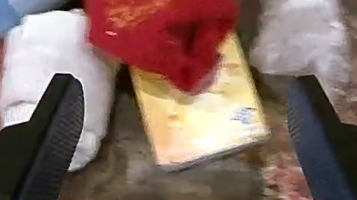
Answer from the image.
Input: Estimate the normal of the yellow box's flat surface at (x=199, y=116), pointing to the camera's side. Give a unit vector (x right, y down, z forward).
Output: [-0.04, -0.21, -0.98]
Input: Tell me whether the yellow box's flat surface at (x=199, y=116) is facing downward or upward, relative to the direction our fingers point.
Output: upward
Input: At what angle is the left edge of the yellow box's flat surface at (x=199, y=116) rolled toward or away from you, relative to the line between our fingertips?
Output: away from me by 3°
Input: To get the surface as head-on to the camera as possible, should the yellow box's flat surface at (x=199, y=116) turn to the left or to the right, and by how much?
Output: 0°
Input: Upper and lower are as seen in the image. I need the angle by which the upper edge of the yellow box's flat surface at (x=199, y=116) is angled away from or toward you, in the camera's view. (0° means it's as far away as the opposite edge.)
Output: away from me by 10°
